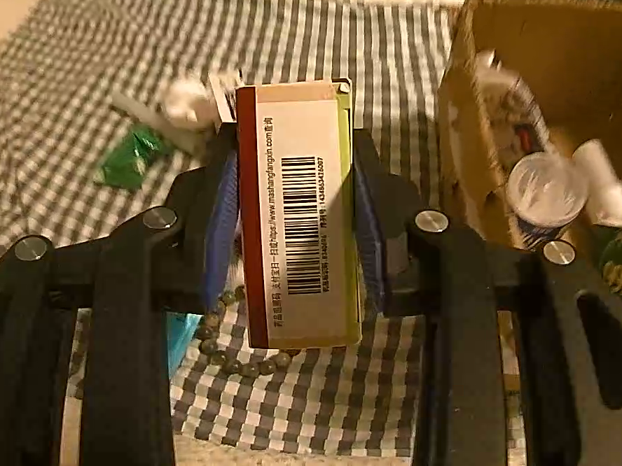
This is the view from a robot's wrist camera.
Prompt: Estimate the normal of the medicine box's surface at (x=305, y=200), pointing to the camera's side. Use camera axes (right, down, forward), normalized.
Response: (-0.01, 0.16, -0.99)

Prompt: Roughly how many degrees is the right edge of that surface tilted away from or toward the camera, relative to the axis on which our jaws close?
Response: 3 deg toward

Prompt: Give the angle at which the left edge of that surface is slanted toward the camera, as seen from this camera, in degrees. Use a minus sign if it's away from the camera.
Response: -1

